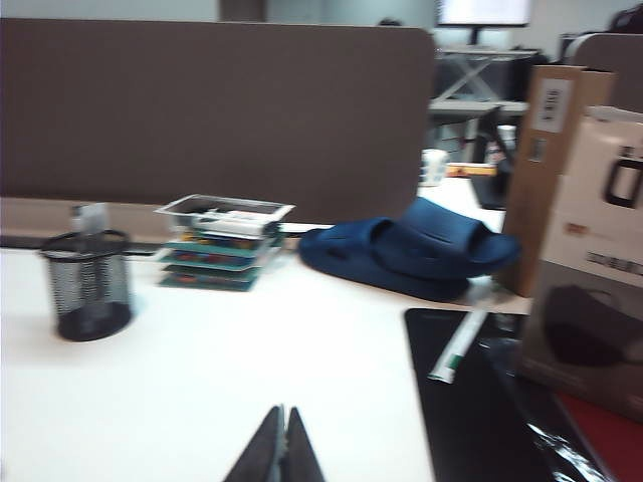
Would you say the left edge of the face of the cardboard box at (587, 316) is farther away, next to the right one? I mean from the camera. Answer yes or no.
Yes
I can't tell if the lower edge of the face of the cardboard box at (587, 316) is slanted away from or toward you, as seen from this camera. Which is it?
Away
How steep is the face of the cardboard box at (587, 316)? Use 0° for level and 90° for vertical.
90°
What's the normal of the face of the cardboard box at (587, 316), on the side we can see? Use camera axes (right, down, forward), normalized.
x=-0.63, y=0.28, z=-0.72
